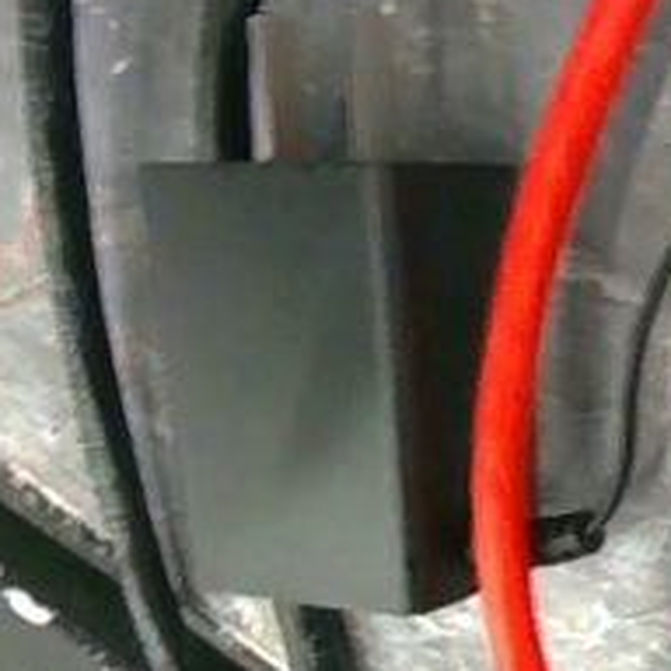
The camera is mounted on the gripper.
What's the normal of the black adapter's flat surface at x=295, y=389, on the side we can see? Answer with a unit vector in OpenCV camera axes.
(-0.62, 0.12, -0.77)
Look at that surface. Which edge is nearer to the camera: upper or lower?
upper
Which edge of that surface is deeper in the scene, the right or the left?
left
